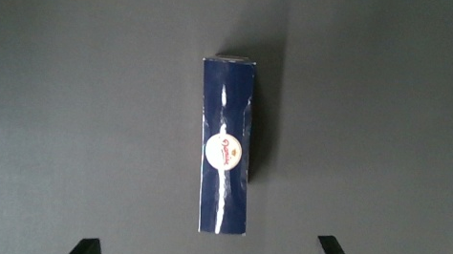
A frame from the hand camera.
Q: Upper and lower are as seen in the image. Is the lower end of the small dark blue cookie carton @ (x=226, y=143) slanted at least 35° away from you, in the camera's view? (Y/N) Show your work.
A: Ends: lower (x=221, y=233); upper (x=231, y=56)
Axis, upper to lower (right, down, forward): x=-0.06, y=0.96, z=0.27
Result: N
